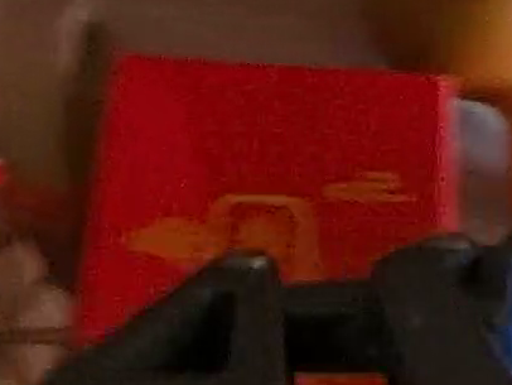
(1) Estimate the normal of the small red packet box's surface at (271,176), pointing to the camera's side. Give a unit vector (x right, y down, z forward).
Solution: (-0.21, -0.28, -0.93)
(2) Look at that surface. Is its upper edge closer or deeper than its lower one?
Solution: deeper
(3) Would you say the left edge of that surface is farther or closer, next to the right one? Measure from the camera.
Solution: farther
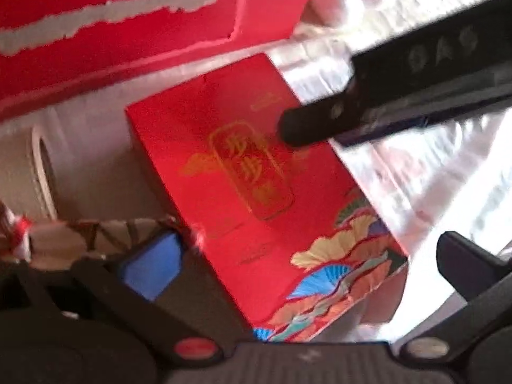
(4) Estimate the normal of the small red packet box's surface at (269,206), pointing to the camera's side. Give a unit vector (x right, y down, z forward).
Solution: (0.12, -0.29, -0.95)
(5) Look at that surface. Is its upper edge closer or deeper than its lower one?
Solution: deeper
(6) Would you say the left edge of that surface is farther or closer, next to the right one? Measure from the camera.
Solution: closer
